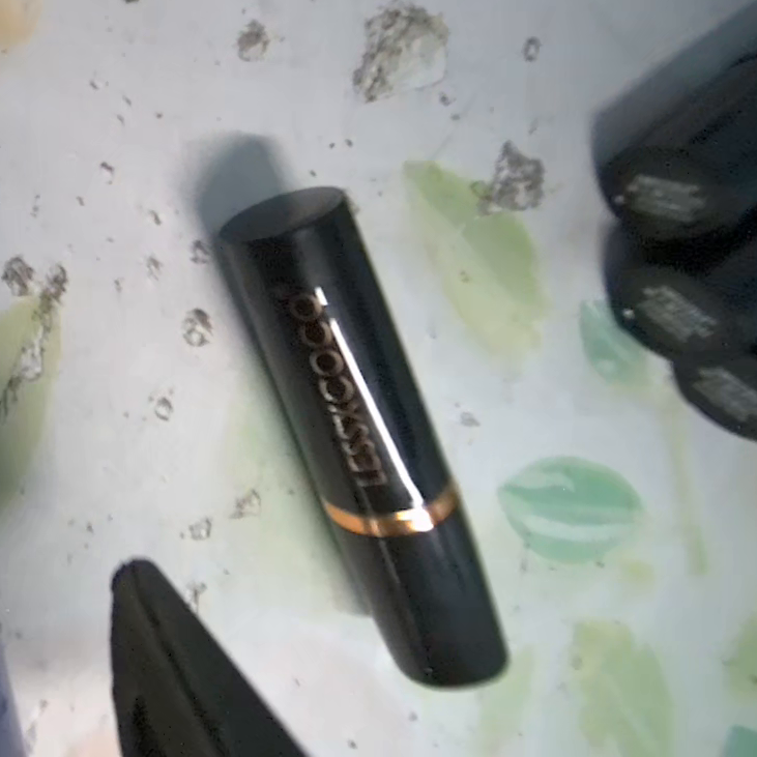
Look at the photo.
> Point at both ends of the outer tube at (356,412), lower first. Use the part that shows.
(455,685) and (277,196)
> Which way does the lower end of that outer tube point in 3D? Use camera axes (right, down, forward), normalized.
(0.24, 0.85, 0.47)
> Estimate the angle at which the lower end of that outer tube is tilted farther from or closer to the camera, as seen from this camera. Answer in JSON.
{"direction": "farther", "degrees": 32}
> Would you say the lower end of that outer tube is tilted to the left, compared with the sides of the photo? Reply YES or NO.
NO
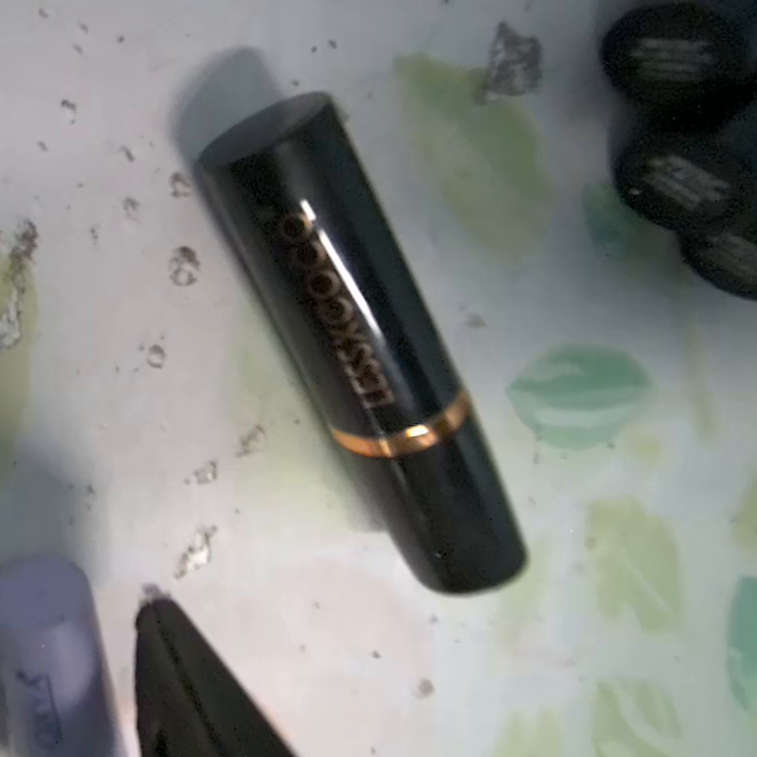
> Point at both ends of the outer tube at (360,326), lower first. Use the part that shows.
(480,590) and (260,112)
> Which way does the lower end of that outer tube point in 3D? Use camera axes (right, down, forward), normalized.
(0.31, 0.79, 0.53)
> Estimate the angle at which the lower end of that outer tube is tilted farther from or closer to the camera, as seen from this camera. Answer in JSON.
{"direction": "farther", "degrees": 31}
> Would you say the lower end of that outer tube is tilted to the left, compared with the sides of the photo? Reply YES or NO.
NO
